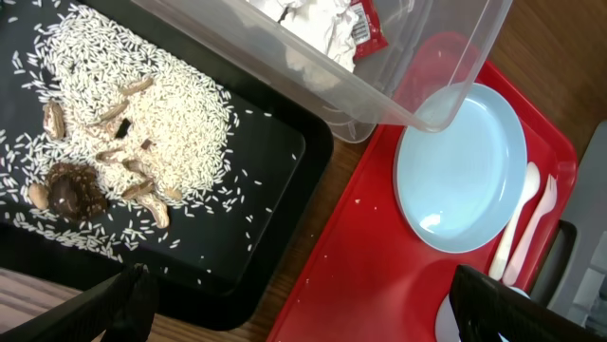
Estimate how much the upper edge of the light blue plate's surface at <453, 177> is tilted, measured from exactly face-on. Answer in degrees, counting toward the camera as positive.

8

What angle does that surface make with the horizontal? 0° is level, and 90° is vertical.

1 degree

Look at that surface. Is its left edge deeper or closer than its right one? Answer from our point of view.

closer

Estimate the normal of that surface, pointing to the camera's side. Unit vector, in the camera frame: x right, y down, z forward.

(0.33, 0.08, -0.94)

